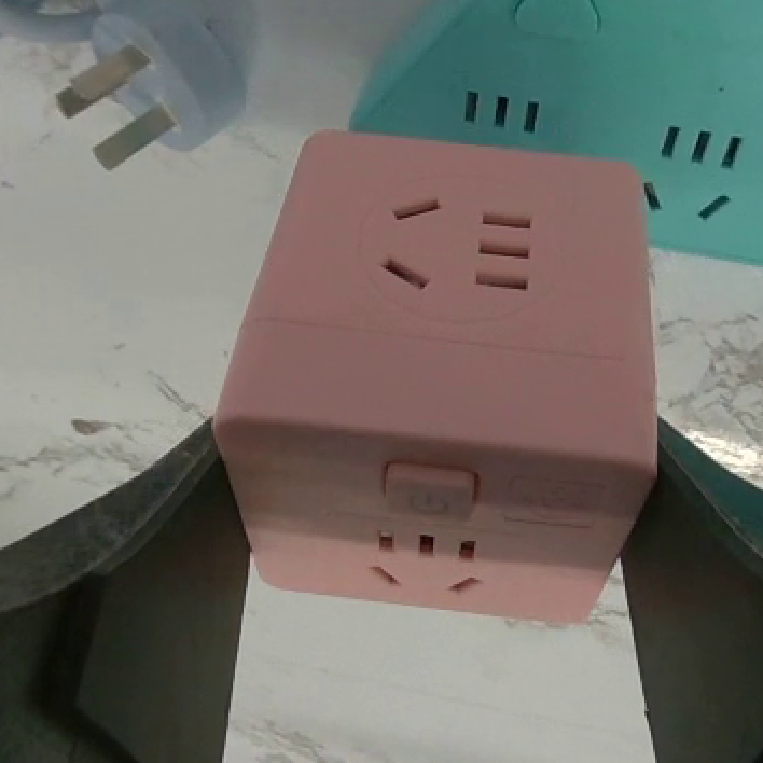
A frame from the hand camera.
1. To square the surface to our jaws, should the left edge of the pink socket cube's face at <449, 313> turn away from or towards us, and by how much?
Turn it 2° away from us
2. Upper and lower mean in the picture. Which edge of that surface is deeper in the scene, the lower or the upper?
Upper
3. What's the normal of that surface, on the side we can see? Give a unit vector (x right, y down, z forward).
[-0.03, -0.53, -0.85]
